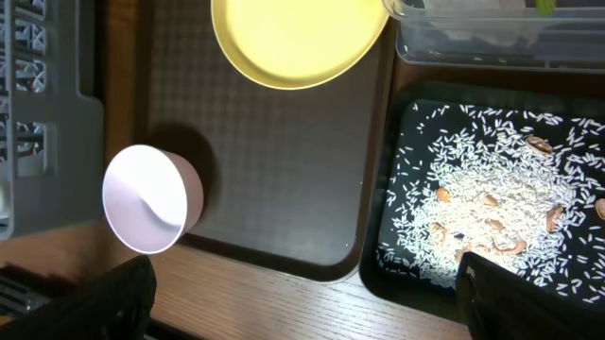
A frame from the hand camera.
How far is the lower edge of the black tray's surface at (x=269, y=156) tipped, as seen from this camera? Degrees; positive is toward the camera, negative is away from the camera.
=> -2
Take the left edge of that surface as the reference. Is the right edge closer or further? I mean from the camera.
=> Closer.
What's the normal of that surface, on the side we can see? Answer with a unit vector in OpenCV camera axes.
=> [-0.33, 0.07, -0.94]
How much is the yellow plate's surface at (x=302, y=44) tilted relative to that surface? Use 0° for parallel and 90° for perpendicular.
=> 1 degree.
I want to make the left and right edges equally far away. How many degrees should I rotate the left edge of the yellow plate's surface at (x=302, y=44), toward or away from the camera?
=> Turn it 19 degrees toward the camera.
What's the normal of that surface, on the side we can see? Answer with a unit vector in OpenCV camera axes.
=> [-0.31, 0.06, -0.95]
